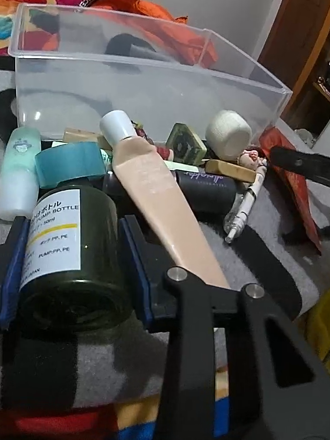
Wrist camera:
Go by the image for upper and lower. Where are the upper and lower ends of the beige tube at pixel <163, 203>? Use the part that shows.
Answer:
<105, 114> and <216, 294>
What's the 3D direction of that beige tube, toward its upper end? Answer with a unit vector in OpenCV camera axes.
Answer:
x=-0.50, y=-0.82, z=0.27
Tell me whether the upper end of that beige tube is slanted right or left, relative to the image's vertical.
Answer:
Left
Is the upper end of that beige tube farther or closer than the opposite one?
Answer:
Farther
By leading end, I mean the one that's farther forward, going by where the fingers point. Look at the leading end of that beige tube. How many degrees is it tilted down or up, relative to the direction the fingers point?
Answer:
34 degrees up
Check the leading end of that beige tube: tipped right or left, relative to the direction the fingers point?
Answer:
Left
